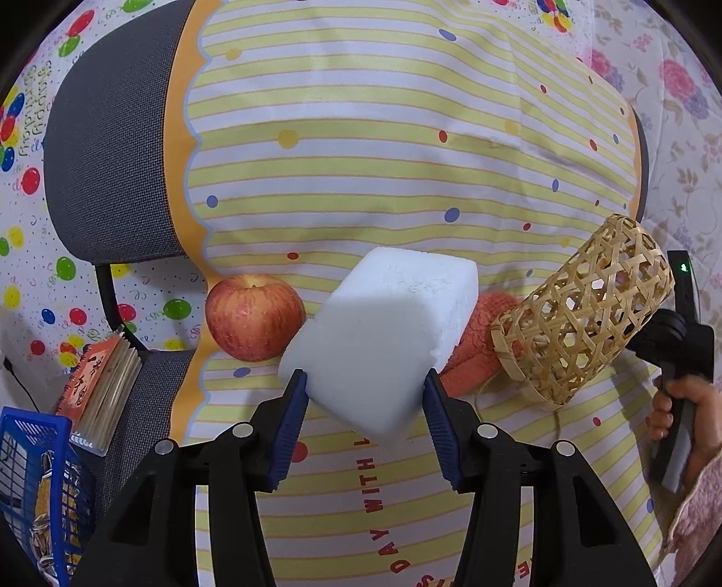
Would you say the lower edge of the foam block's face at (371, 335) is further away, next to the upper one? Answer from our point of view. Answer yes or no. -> No
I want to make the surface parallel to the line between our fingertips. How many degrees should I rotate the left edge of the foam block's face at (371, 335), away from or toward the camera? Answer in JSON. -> {"turn": "toward", "degrees": 10}
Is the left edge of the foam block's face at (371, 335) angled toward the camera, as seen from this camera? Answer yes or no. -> No
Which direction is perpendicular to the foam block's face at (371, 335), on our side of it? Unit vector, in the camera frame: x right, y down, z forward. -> x=-0.16, y=-0.60, z=-0.79
